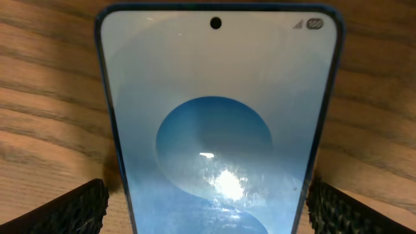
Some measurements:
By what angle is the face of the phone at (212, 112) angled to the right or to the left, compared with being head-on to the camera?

to the left by 2°

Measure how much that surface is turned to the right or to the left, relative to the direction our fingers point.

to the left by 2°

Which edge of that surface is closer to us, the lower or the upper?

the upper edge

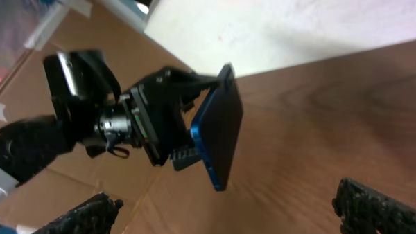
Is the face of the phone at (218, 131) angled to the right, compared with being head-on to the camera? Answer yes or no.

yes

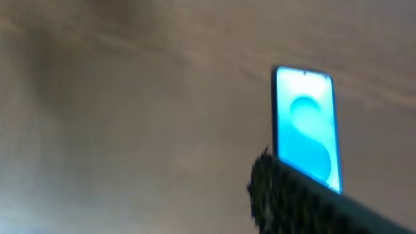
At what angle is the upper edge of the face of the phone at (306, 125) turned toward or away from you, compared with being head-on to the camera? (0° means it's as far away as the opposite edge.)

away from me by 6°

